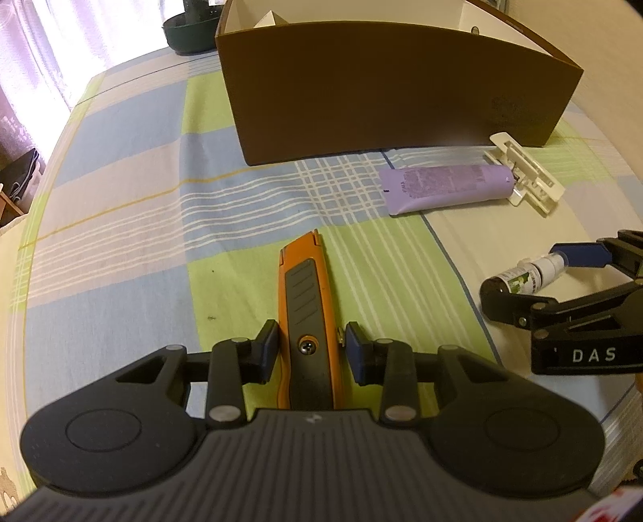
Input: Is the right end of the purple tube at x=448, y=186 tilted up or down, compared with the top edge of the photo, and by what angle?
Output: Up by 5°
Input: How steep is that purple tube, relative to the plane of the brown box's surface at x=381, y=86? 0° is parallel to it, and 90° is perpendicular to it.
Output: 10°
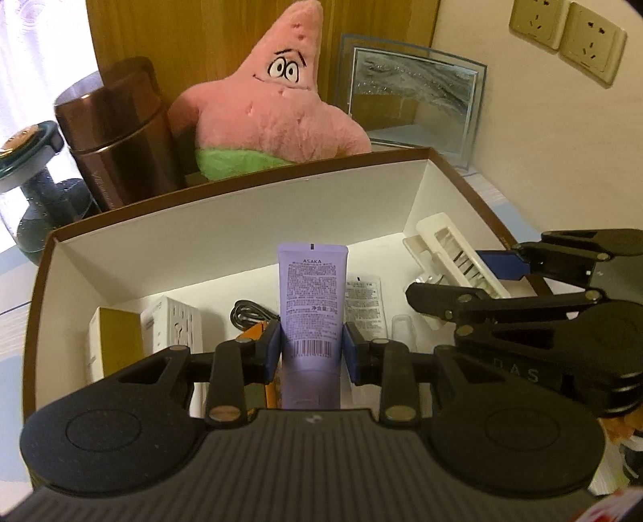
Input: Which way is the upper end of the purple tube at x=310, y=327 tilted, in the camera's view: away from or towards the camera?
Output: Away
